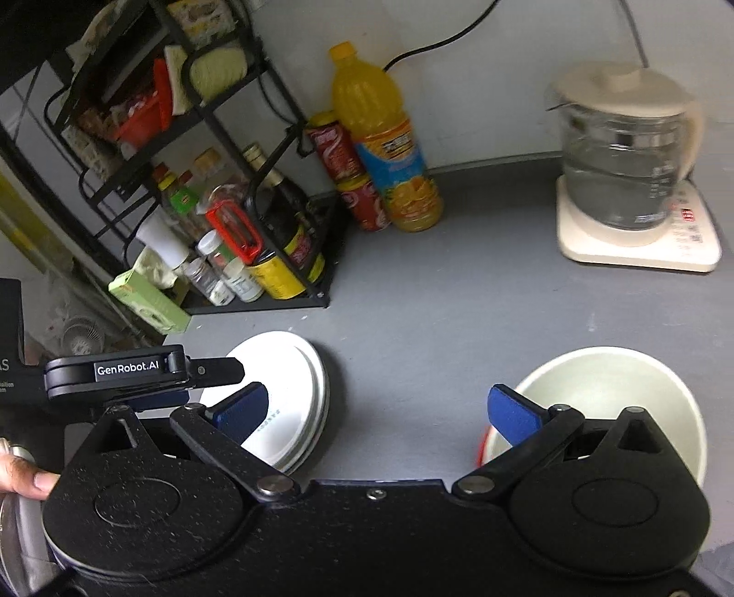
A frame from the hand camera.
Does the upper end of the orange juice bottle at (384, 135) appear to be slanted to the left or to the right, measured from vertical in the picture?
left
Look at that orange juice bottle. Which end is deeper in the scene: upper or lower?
lower
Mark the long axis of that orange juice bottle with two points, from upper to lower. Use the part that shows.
(341, 43) and (422, 230)
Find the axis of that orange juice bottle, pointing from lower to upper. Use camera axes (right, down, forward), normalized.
x=-0.39, y=-0.65, z=-0.65
